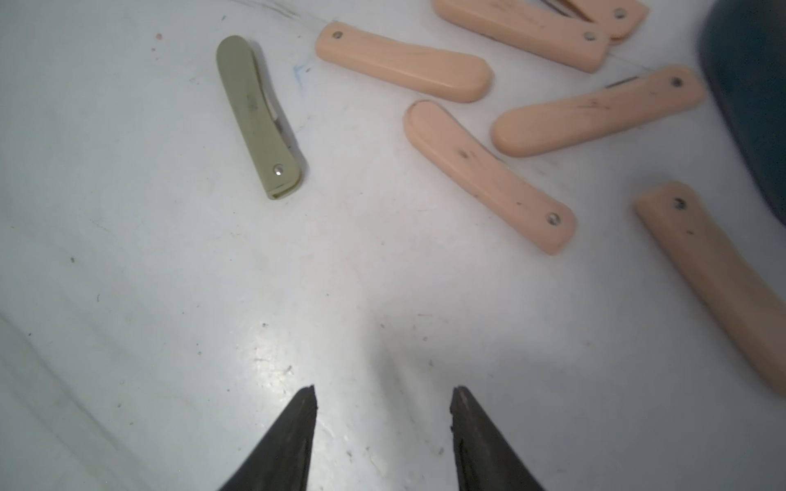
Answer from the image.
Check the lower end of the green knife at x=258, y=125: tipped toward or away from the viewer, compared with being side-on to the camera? toward the viewer
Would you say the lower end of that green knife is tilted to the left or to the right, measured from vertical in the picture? to the right
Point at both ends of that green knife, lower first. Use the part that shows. x=287, y=195 and x=223, y=37
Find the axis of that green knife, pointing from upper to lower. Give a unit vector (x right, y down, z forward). [0.45, 0.87, -0.19]
